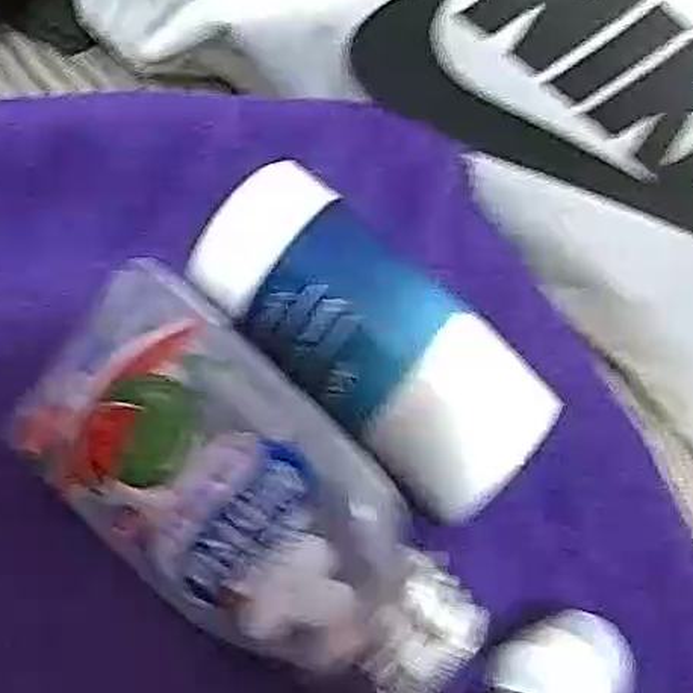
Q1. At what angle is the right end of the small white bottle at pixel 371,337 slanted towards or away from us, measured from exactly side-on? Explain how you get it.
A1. Ends: right 509,479; left 222,205
Axis, left to right (right, down, forward): (0.74, 0.66, -0.11)
Result: towards by 6 degrees

